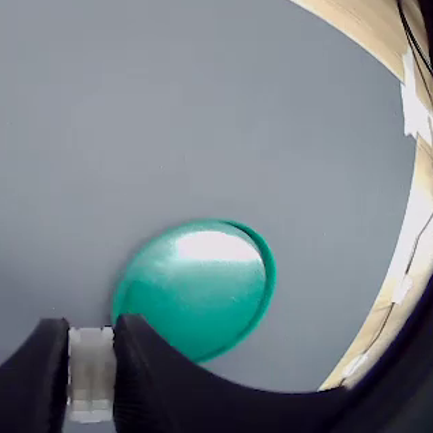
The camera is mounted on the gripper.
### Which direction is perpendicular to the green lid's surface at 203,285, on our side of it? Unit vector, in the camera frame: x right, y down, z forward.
(0.30, 0.03, -0.95)

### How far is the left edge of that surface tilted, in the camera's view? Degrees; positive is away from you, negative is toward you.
-17

